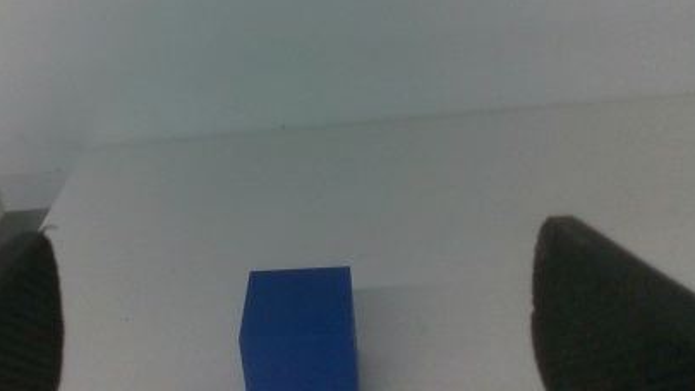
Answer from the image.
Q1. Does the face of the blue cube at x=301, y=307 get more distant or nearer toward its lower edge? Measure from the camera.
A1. Nearer.

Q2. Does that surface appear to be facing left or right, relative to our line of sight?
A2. Left.

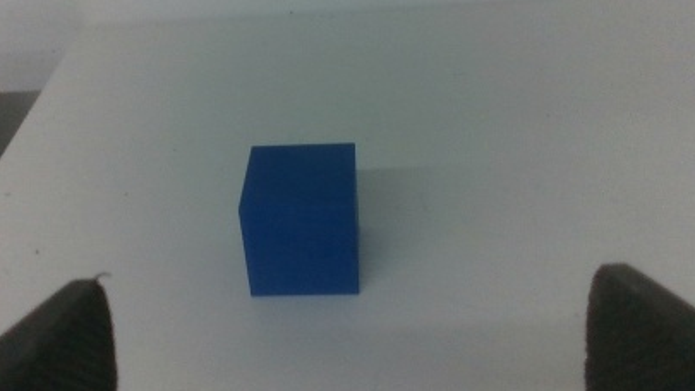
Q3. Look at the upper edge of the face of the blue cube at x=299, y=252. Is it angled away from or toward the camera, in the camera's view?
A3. Toward the camera.

